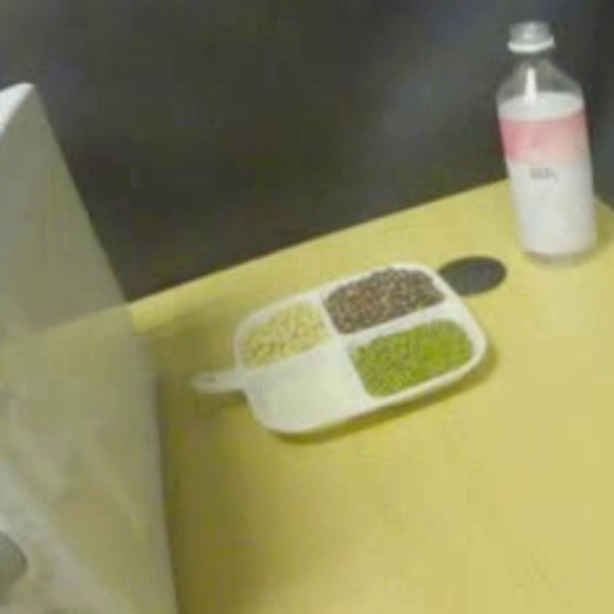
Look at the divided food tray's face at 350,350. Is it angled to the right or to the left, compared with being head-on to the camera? Left.
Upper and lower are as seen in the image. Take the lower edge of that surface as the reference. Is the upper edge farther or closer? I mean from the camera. Farther.
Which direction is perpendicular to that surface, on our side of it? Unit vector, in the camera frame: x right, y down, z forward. [-0.30, -0.77, -0.57]
